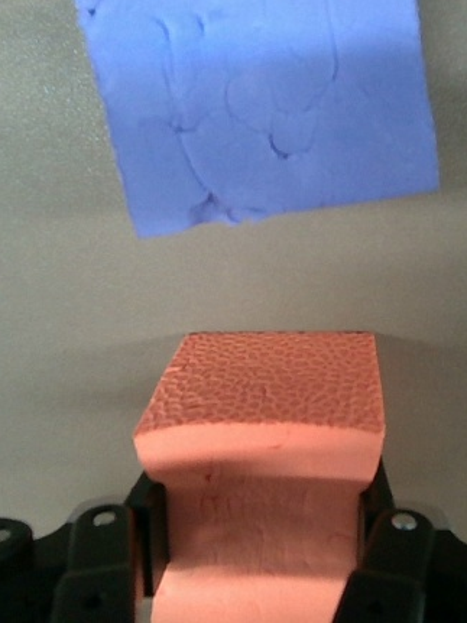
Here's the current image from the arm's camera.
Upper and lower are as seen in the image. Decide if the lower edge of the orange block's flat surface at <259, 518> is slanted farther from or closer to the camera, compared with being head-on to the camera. Farther.
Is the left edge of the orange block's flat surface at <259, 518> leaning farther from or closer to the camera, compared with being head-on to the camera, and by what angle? Farther by 8°.
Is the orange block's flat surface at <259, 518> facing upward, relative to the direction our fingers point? No.
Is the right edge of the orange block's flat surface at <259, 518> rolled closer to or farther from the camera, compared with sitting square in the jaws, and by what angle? Closer by 3°.
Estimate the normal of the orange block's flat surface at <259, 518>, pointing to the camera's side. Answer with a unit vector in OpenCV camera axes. (-0.16, 0.29, -0.94)
